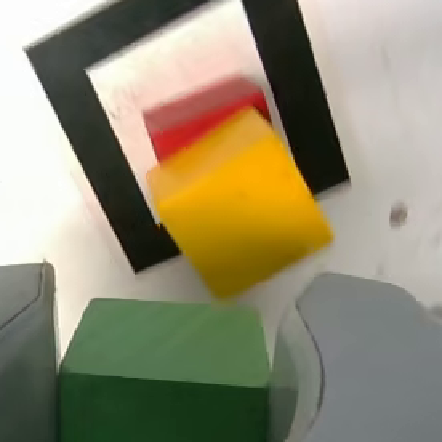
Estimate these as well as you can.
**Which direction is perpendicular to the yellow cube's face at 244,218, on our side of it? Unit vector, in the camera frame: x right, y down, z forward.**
x=0.10, y=0.30, z=-0.95

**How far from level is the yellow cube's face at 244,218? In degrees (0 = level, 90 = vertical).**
5°.

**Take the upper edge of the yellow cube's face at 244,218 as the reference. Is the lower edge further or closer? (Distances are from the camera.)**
Further.

